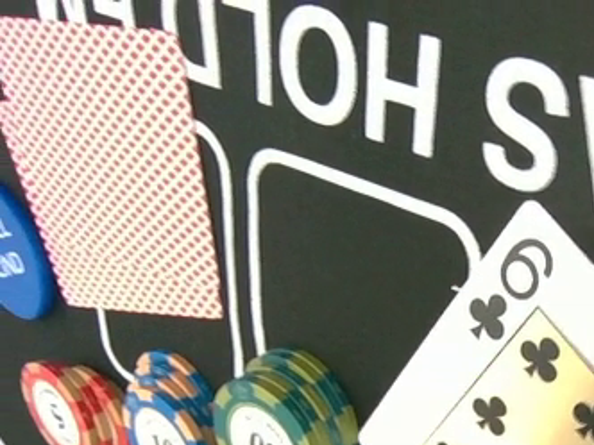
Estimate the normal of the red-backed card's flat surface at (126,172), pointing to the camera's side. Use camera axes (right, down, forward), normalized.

(-0.76, 0.18, -0.62)

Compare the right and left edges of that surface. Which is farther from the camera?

The left edge.

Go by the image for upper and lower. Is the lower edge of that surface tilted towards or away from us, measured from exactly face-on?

Away from us.

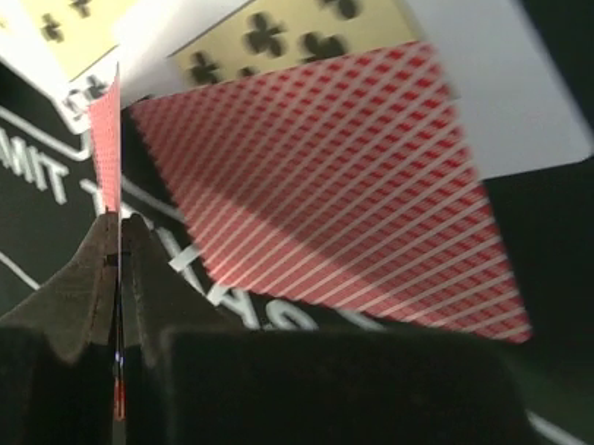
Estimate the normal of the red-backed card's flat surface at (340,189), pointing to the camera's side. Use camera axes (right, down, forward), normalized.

(-0.55, 0.55, -0.63)

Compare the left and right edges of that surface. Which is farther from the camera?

The left edge.

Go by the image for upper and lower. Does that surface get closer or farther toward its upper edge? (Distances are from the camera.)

Closer.

